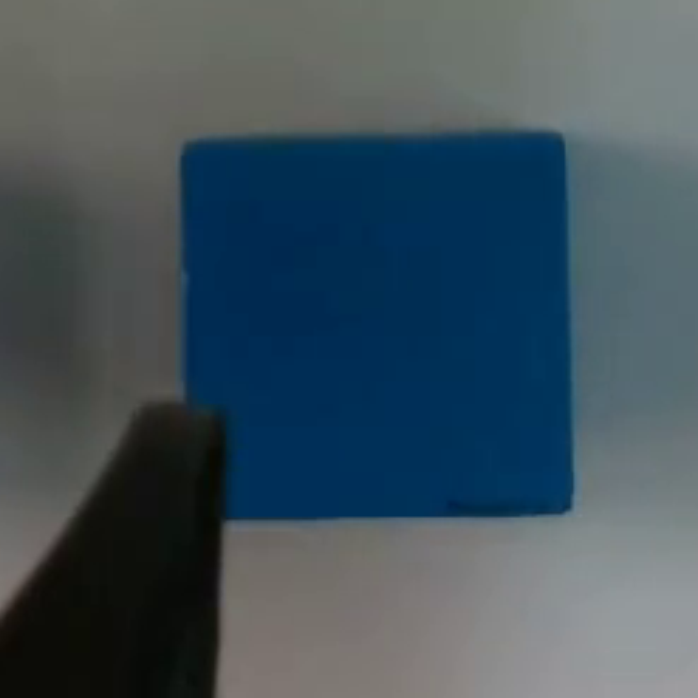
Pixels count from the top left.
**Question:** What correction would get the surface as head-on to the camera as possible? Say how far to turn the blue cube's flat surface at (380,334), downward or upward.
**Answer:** turn it up by 5°

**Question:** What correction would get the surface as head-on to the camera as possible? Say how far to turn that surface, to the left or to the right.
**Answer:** 0°

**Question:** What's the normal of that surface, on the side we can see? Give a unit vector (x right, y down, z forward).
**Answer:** x=-0.02, y=0.10, z=-1.00

